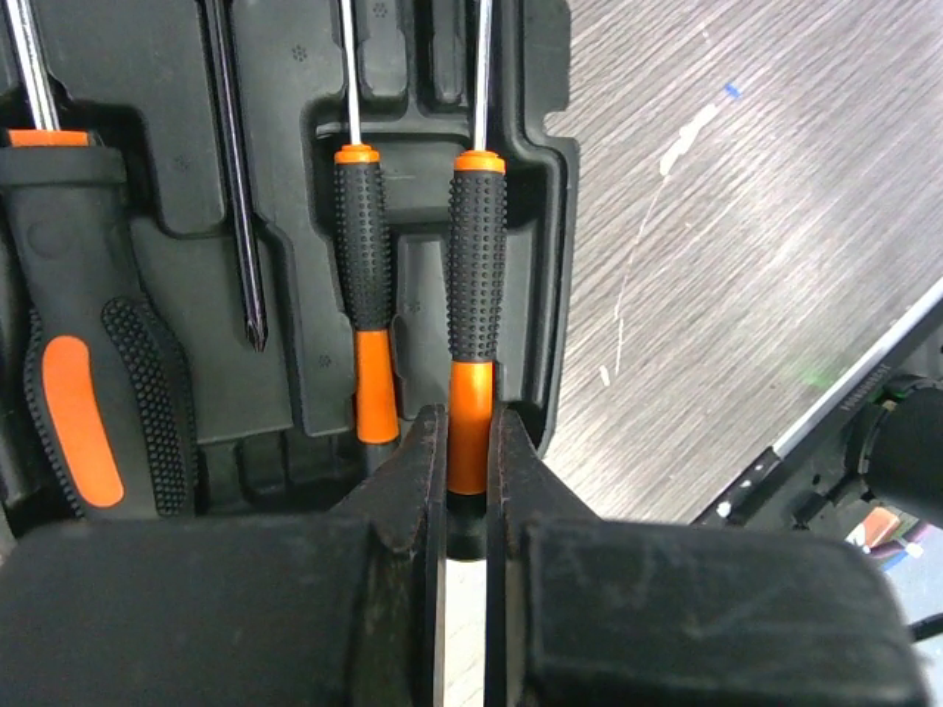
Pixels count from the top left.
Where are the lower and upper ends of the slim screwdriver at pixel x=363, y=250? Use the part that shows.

x=381, y=469 and x=344, y=0

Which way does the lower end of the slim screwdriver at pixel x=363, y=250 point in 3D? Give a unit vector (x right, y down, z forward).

[0.03, 0.96, 0.27]

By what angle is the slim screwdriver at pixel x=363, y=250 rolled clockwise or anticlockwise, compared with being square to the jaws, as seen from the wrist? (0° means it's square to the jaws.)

anticlockwise by 3 degrees

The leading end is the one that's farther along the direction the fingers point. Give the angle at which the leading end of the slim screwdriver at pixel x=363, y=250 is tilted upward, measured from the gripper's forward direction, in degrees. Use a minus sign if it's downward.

56

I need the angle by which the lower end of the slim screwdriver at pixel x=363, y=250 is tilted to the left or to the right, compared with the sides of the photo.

to the right by 5 degrees

